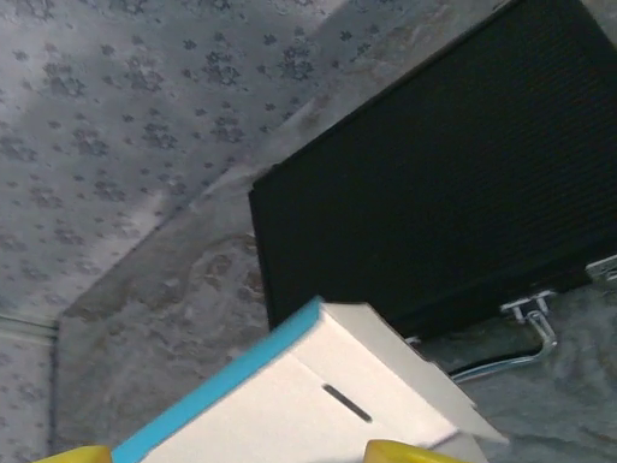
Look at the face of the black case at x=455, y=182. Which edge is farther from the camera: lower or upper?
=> Upper.
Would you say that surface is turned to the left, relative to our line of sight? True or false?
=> True.
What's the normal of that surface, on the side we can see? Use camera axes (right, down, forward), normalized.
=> [-0.60, -0.33, -0.73]
